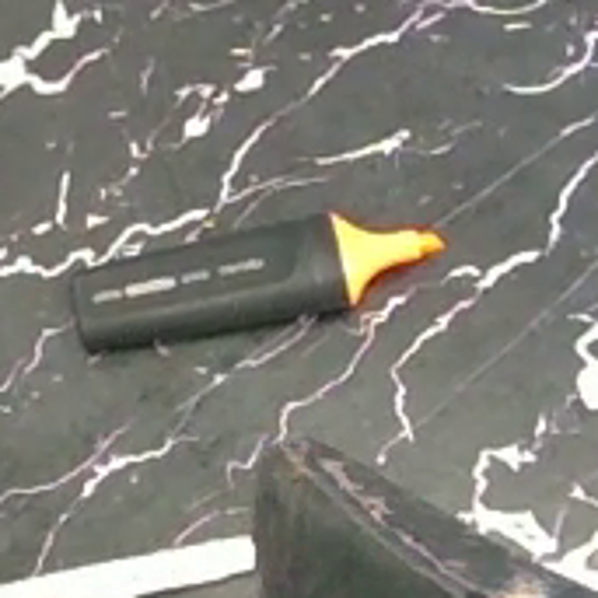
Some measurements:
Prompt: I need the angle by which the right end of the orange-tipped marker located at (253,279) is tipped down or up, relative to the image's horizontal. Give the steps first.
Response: Ends: right (441,238); left (74,318)
Result: up by 12 degrees

